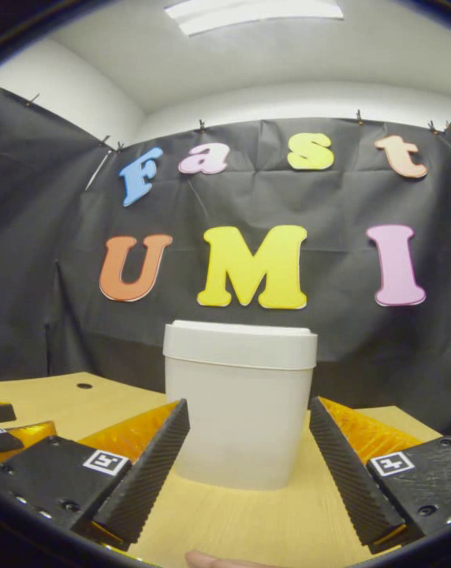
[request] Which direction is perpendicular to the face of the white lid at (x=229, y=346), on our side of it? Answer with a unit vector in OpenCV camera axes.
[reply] x=-0.21, y=-0.18, z=-0.96
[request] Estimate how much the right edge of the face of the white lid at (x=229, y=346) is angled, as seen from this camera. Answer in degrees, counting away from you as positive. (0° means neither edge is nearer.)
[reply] -11
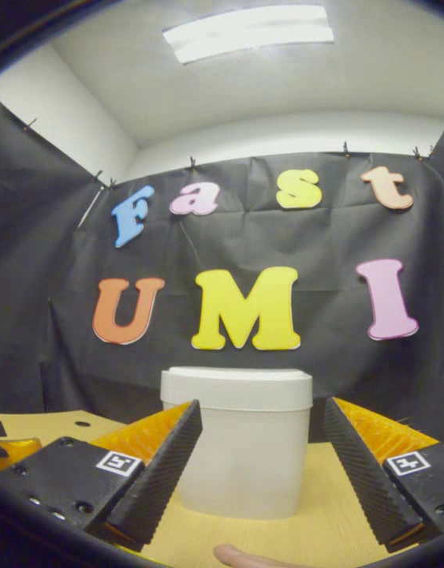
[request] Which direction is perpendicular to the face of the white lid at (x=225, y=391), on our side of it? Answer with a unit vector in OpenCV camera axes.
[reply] x=-0.18, y=-0.33, z=-0.93
